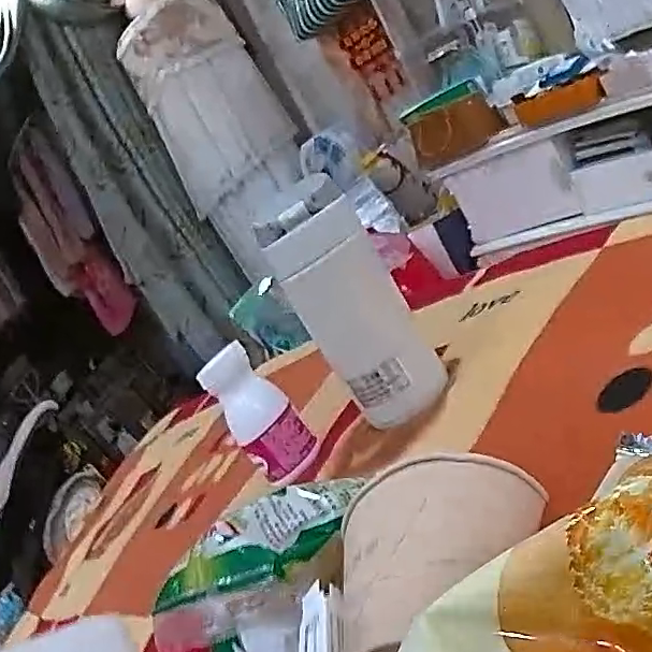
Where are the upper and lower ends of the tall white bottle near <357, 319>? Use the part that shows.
<302, 220> and <416, 417>
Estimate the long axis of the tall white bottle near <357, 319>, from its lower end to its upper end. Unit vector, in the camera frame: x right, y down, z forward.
(-0.54, -0.82, -0.20)
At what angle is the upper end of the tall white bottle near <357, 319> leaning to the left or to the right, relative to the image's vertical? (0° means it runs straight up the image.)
30 degrees to the left
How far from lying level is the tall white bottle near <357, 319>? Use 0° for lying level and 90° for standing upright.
87 degrees
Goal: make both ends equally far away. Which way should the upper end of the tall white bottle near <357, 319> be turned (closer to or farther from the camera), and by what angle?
Turn it 13 degrees farther from the camera
